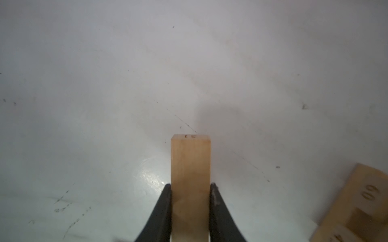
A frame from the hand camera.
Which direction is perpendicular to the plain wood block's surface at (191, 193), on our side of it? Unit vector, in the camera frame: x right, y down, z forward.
x=0.04, y=0.01, z=-1.00
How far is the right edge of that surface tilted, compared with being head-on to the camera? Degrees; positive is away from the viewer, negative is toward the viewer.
1
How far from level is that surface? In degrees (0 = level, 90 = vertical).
8 degrees.
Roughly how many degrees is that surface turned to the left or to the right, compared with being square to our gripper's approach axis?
0 degrees.
